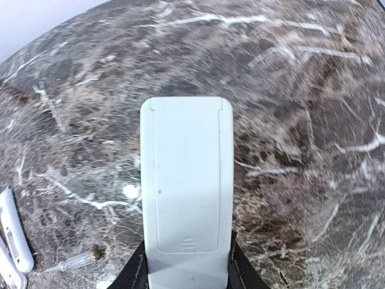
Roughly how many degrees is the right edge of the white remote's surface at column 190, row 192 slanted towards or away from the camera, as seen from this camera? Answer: 1 degree towards
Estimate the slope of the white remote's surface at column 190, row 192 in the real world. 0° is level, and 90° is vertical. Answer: 18 degrees
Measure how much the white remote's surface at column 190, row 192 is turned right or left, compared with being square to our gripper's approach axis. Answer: 2 degrees left
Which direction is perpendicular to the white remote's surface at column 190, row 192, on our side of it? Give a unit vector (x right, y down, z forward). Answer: [0.00, -0.03, -1.00]
